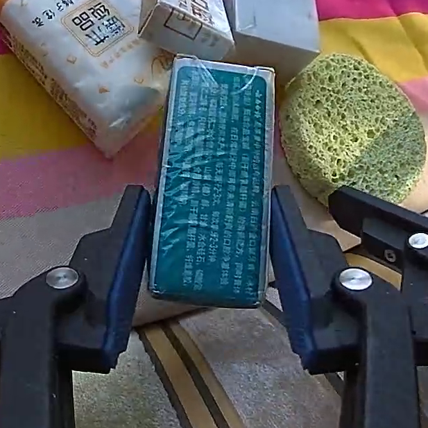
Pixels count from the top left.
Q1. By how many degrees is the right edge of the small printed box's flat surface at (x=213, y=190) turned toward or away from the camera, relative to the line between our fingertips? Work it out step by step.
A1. Normal (right, down, forward): (0.15, -0.16, -0.97)
Line between the fingertips: (1.00, 0.00, 0.03)
Result: away by 7°

